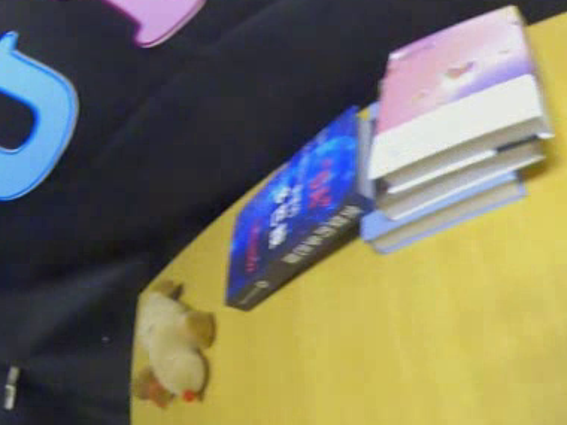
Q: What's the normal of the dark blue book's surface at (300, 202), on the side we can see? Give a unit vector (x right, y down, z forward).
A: (-0.83, -0.40, -0.39)
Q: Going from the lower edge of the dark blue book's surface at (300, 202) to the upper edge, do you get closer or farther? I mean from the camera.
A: Farther
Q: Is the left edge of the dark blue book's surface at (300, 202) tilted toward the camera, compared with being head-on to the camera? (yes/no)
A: No
